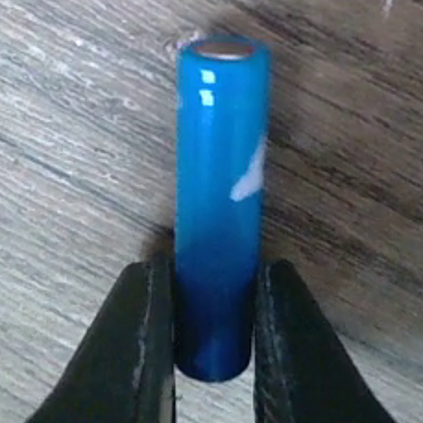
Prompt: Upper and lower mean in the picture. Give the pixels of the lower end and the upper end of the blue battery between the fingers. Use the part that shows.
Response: column 212, row 381 and column 225, row 36

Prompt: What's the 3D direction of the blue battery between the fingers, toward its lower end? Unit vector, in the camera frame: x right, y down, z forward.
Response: (-0.03, 0.87, 0.49)

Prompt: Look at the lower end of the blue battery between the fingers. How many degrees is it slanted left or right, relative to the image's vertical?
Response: left by 2 deg

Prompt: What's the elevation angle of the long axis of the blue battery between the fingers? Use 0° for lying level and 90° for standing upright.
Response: 1 deg

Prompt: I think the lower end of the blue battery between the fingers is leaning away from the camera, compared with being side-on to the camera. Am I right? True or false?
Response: true

